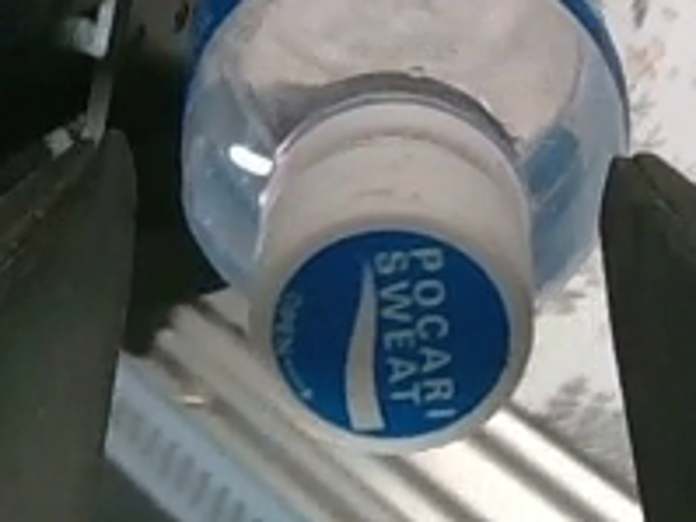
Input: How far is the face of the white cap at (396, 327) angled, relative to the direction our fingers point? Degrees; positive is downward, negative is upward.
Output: -35
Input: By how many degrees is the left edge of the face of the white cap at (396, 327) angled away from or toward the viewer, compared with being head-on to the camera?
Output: 3 degrees away
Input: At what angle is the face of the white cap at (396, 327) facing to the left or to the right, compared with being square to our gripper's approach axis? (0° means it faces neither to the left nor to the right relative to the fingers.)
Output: 3 degrees left
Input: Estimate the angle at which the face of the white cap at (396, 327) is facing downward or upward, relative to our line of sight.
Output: 28 degrees down
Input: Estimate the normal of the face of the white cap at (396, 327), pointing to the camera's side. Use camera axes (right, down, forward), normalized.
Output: x=-0.07, y=0.43, z=-0.90
